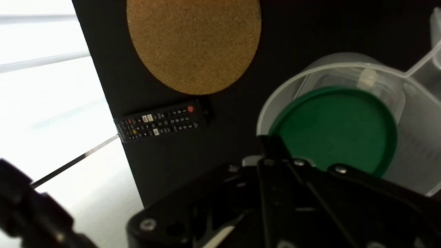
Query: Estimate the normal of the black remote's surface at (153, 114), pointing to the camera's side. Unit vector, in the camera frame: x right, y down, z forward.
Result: (-0.36, 0.41, -0.84)
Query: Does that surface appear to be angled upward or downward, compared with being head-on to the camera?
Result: Downward.
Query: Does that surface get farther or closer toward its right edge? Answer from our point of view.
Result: Closer.
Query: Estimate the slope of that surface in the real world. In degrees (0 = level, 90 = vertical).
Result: 0 deg.
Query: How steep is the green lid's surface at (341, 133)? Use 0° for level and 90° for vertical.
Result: 14 deg.
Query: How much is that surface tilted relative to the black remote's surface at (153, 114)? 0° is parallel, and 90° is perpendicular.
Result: 14 deg.
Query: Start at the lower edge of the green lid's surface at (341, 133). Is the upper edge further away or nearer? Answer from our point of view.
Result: Nearer.
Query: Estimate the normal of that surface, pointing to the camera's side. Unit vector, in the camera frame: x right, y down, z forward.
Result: (-0.14, 0.36, -0.92)
